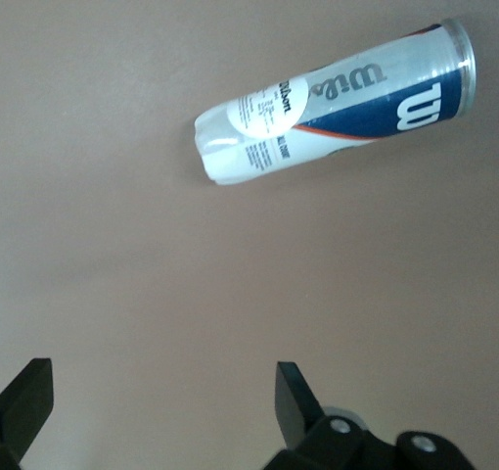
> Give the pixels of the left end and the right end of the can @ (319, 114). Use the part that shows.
(199, 153) and (475, 62)
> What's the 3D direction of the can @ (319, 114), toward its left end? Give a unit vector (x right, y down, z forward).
[-0.96, 0.24, 0.16]
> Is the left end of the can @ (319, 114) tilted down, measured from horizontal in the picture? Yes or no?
Yes
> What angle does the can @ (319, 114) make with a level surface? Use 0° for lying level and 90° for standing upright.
0 degrees
